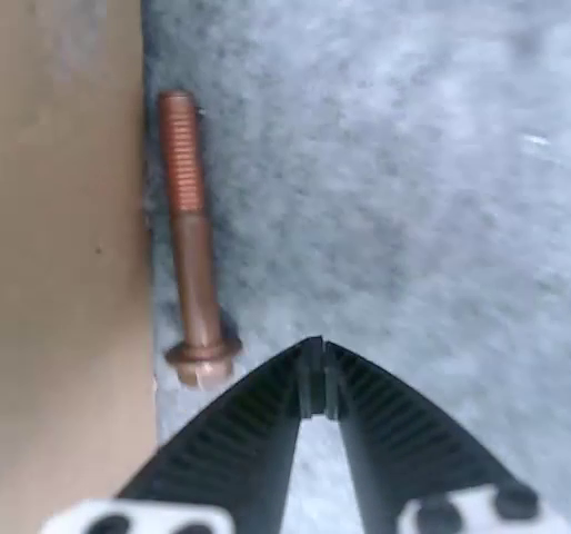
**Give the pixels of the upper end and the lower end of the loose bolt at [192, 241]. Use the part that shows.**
[171, 91] and [212, 383]

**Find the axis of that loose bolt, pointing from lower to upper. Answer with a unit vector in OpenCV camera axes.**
(-0.09, -0.96, -0.25)

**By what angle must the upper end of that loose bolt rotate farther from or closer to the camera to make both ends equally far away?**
turn it 12° farther from the camera

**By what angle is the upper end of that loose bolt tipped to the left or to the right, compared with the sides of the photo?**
8° left

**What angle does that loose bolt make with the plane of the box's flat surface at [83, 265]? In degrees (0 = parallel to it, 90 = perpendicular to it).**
12°

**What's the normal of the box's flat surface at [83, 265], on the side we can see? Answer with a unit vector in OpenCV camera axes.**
(0.97, 0.18, -0.19)

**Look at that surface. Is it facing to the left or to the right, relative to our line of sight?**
right

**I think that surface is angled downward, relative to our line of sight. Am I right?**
yep

